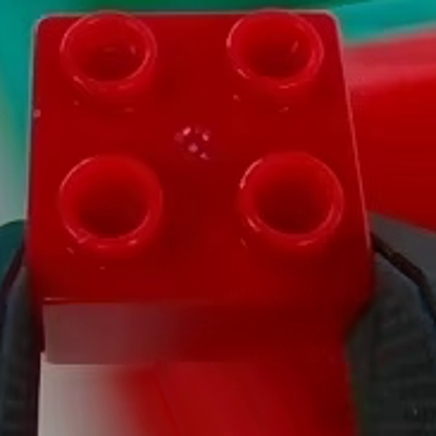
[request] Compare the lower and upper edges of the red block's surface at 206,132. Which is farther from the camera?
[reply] upper
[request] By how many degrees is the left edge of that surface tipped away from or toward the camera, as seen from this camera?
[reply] toward by 4°
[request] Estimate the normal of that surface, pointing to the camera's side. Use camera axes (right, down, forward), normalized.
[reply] (0.08, -0.35, -0.93)
